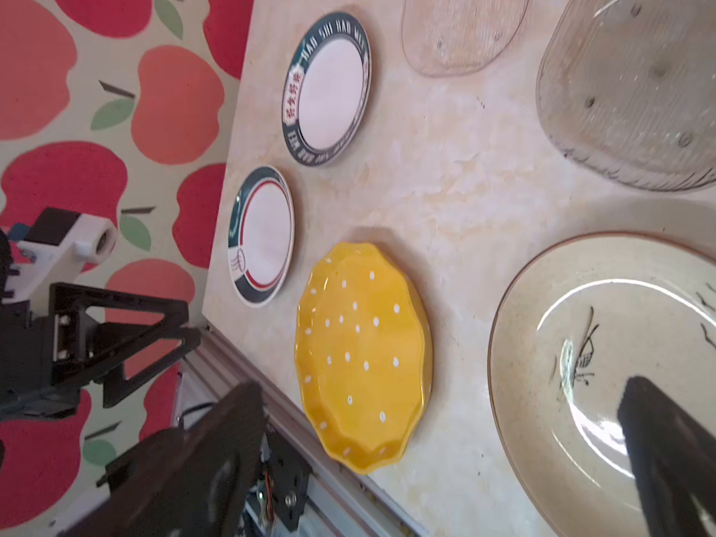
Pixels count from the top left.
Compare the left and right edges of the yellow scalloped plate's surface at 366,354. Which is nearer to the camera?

The right edge

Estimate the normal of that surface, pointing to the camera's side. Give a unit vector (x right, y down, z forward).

[-0.77, 0.03, -0.64]

